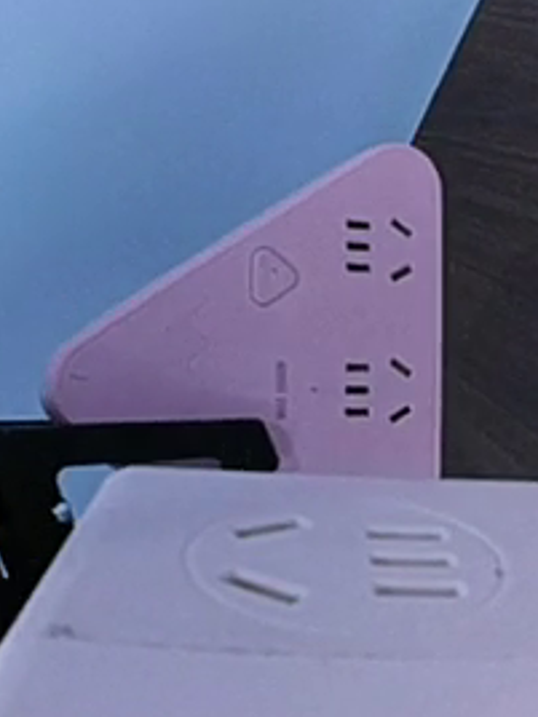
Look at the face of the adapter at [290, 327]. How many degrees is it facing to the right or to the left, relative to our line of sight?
Right by 23 deg
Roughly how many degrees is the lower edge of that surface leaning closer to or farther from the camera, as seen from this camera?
Closer by 3 deg
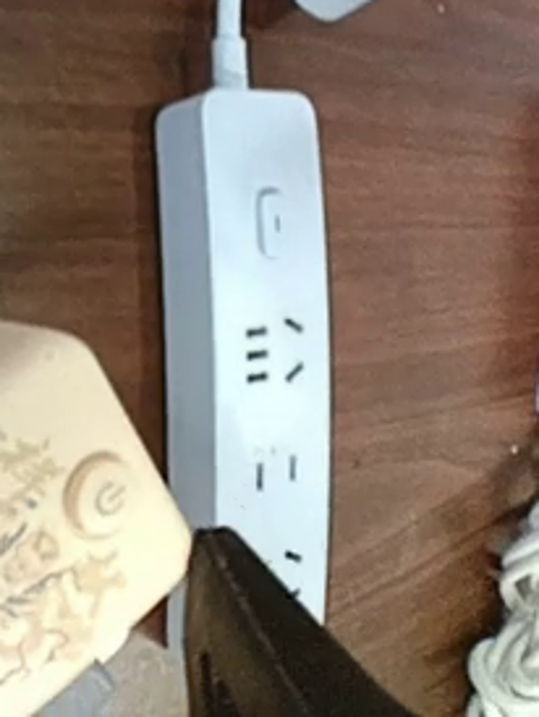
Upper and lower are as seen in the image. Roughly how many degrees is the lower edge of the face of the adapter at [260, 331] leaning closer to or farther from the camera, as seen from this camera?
Farther by 4 deg
